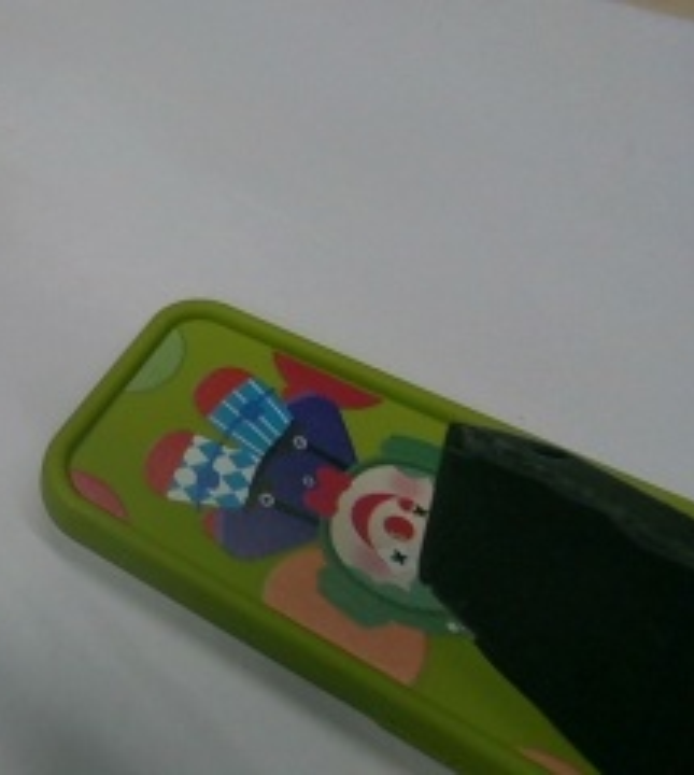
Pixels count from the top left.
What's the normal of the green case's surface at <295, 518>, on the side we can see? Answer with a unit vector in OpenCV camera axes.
(0.27, -0.59, -0.76)

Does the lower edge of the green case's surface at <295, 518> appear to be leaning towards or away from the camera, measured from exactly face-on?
Towards.

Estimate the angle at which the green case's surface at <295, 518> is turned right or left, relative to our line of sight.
16 degrees right.

